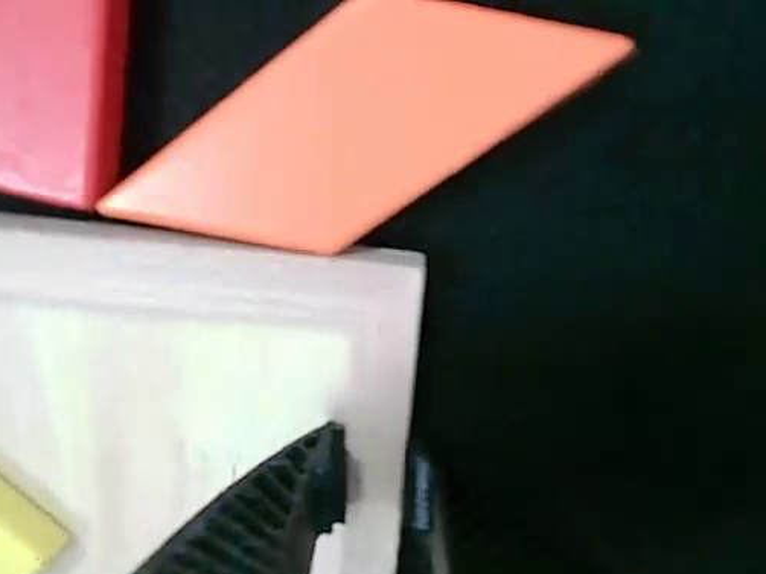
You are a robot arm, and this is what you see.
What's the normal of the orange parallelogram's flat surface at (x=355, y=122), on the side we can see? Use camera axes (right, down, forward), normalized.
[-0.08, 0.32, -0.94]
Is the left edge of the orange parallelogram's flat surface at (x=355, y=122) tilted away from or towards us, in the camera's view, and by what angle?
6 deg away
